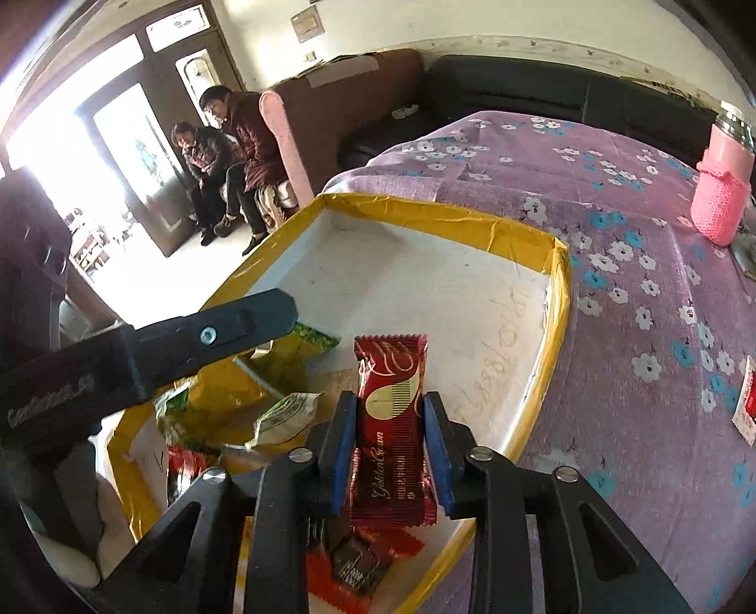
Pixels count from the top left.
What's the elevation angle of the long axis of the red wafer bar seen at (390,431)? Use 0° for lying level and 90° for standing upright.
2°.
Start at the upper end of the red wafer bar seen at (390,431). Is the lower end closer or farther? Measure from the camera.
Closer.
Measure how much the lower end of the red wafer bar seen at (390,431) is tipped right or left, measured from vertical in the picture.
Left by 2°.
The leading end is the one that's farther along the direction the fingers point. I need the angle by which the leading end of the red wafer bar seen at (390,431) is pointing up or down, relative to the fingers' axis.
Up by 43°.
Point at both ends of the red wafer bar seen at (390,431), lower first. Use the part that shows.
(386,526) and (393,335)
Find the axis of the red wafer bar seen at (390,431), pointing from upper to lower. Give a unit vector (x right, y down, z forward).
(-0.06, 0.81, -0.58)
